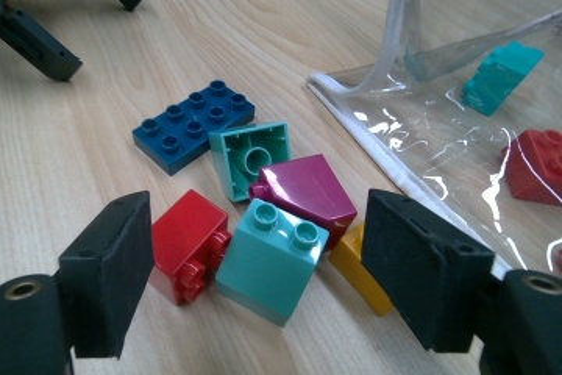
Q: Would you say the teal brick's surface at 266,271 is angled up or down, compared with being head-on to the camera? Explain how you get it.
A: Normal (right, down, forward): (-0.12, 0.09, -0.99)
Result: down
